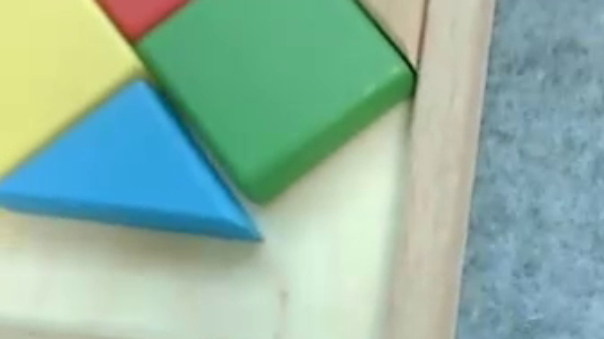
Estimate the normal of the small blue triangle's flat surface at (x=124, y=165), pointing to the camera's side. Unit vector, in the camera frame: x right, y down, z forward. x=-0.35, y=-0.40, z=-0.85
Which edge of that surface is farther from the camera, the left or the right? The left edge
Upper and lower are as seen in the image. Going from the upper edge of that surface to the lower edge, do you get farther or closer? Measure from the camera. Closer
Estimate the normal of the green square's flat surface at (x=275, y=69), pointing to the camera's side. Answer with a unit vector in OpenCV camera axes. x=-0.35, y=-0.37, z=-0.86
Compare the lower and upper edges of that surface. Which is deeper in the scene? The upper edge
